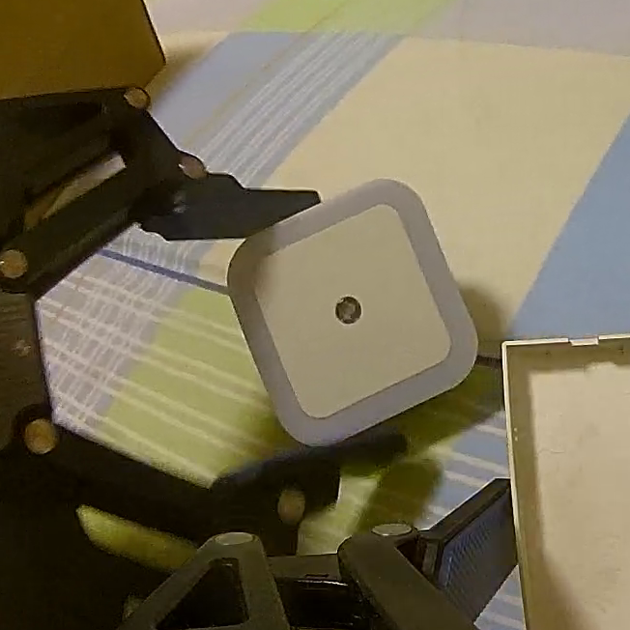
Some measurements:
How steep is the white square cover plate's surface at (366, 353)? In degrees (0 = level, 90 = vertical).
37 deg
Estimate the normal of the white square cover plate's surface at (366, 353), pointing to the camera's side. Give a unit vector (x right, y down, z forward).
(-0.17, -0.08, -0.98)
